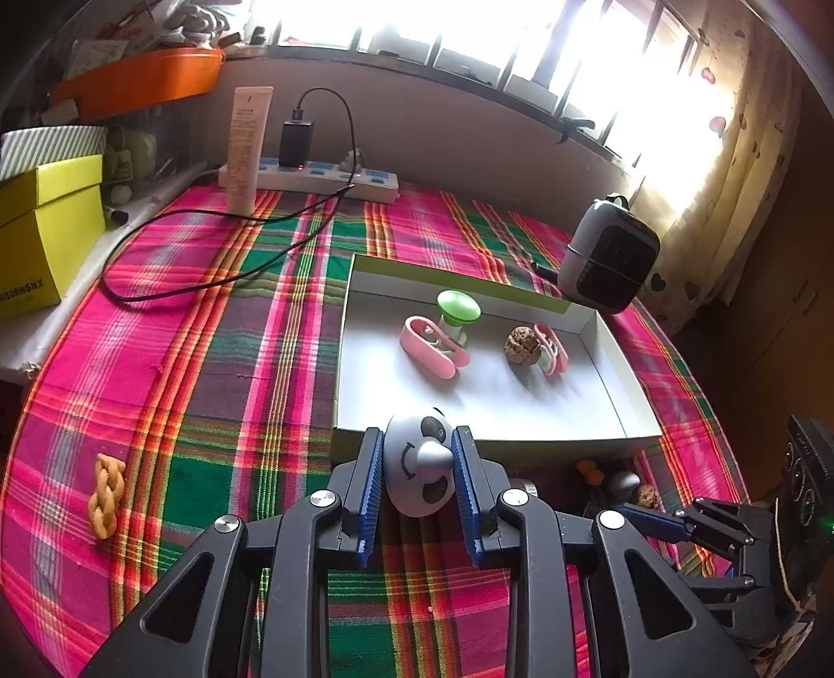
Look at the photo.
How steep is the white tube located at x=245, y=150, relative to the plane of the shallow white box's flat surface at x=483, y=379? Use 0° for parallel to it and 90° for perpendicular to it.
84 deg

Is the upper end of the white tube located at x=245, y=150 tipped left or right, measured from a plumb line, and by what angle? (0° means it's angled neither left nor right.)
1 deg right

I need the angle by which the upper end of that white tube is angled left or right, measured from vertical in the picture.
6 deg right

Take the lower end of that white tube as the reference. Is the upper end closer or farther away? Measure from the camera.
closer

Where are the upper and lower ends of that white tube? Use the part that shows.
x=255, y=86 and x=241, y=215

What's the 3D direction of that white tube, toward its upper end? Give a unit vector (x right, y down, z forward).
x=0.26, y=-0.76, z=-0.60

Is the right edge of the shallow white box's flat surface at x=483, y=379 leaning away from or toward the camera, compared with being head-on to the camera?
away from the camera

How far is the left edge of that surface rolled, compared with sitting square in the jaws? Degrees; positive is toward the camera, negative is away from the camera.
15

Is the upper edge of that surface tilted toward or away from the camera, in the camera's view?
away from the camera

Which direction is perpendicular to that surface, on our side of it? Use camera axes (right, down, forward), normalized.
x=0.28, y=-0.68, z=-0.68

